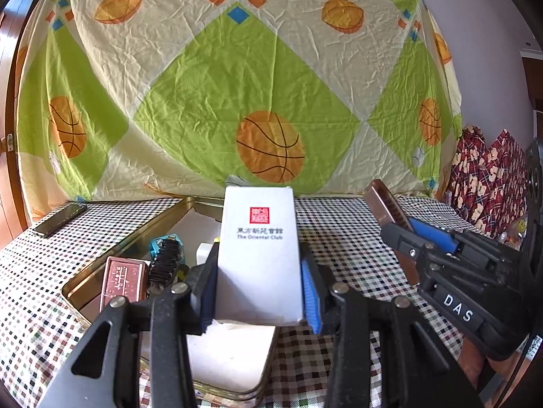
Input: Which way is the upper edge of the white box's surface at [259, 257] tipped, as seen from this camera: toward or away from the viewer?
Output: Away.
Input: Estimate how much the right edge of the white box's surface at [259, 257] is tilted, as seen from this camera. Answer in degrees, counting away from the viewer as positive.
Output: 3
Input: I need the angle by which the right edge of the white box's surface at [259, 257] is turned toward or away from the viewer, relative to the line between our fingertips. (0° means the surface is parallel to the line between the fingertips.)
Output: 2 deg away.
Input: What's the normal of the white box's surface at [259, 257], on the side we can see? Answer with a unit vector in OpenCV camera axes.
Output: (0.09, -0.56, -0.83)
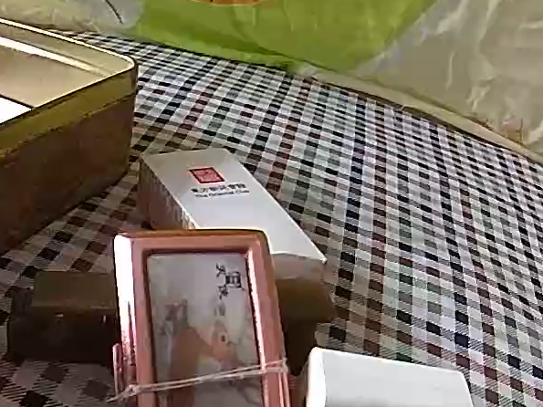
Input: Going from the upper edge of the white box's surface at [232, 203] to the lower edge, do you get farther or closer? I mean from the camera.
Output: Closer.
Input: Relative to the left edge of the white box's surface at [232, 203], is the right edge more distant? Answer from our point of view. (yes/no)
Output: Yes.
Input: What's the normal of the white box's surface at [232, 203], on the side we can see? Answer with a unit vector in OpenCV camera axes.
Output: (0.23, -0.83, -0.51)
